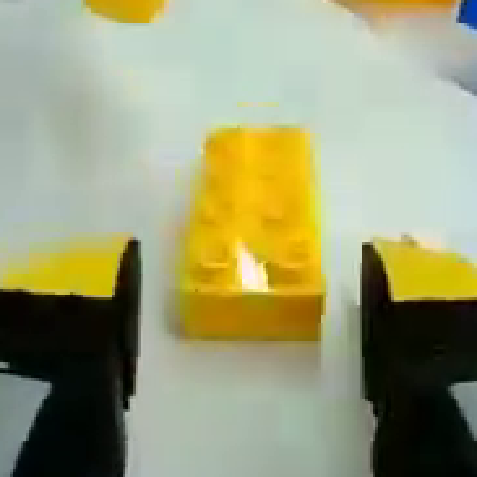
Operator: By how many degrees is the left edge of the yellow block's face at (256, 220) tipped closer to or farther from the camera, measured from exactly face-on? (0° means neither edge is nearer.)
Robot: Farther by 1 degree
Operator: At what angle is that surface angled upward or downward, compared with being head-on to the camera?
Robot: Up by 44 degrees
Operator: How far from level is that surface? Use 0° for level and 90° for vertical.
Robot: 3 degrees
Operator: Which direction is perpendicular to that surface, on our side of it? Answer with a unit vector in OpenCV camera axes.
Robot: x=-0.03, y=-0.67, z=-0.74
